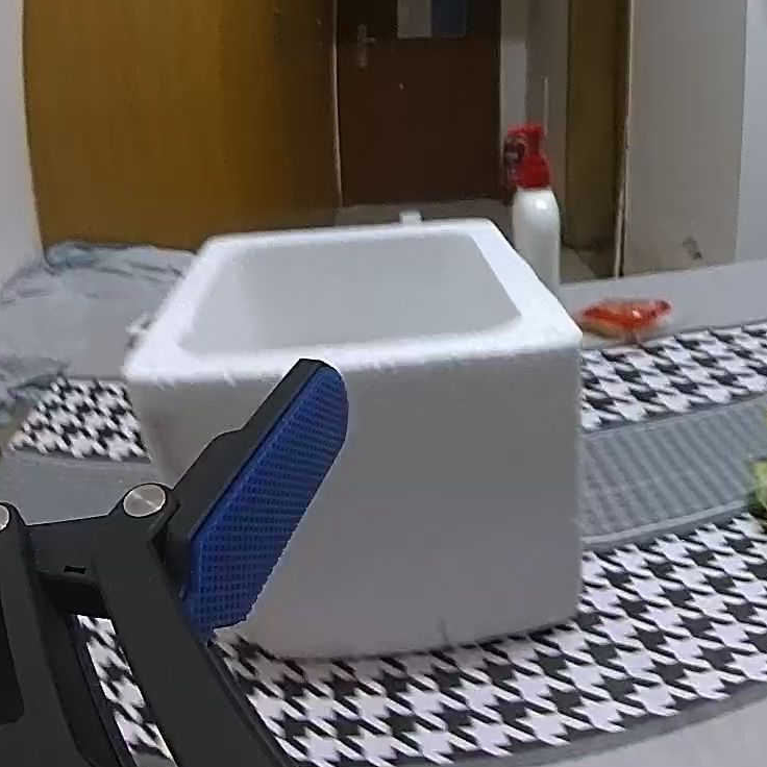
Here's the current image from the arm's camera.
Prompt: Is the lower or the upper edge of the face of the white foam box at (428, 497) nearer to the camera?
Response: the upper edge

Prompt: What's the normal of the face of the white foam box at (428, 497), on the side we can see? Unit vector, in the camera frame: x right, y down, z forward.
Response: [0.05, 0.48, -0.88]

